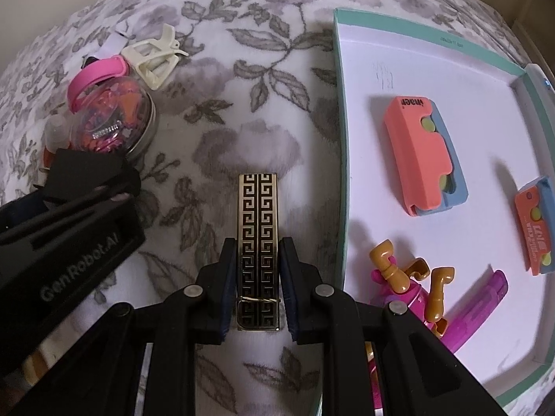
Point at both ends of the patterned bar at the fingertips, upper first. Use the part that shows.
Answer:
(256, 173) and (258, 330)
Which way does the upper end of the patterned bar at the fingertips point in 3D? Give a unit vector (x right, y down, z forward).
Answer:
x=-0.04, y=-0.97, z=0.24
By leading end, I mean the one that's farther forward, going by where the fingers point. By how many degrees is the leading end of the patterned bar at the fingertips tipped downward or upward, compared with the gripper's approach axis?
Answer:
Upward by 55°
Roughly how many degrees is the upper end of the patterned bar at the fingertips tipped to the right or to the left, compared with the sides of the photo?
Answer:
To the left by 1°
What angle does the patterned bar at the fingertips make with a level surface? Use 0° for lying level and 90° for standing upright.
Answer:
1°
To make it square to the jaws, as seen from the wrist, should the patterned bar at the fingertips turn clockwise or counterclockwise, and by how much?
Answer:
Turn it clockwise by 1°
